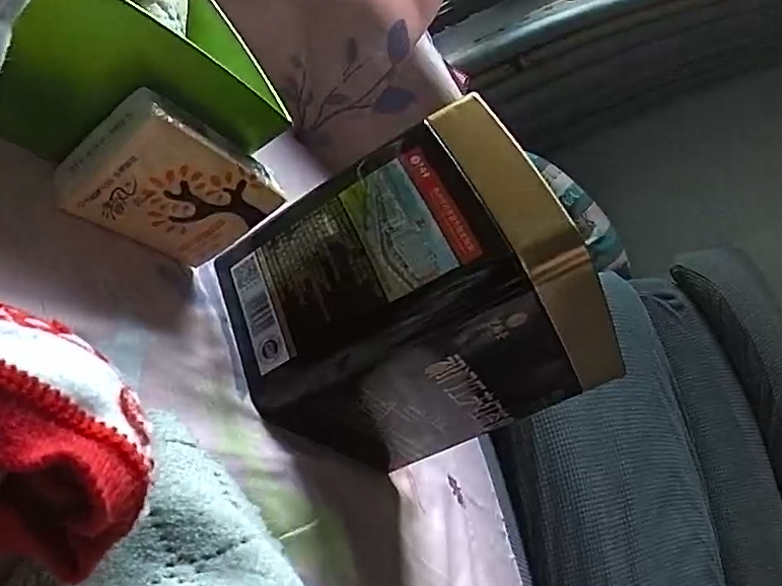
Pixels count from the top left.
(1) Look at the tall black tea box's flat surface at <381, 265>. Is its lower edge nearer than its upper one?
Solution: yes
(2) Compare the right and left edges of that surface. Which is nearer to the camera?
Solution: right
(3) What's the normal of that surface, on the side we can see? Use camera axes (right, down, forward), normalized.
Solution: x=-0.43, y=-0.40, z=-0.81
